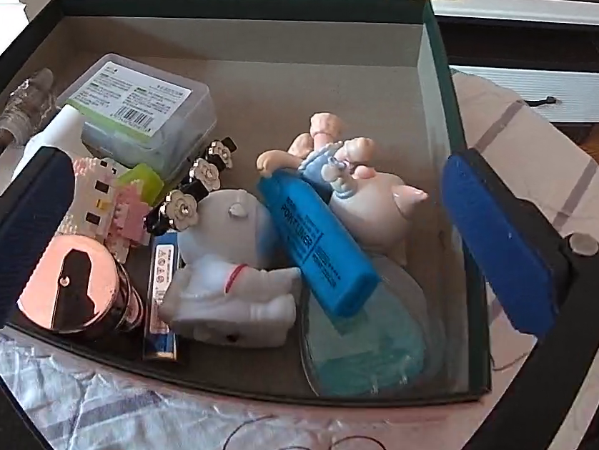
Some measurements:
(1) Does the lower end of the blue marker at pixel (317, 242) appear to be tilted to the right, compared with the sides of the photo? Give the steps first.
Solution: Ends: lower (363, 310); upper (271, 172)
Result: Yep.
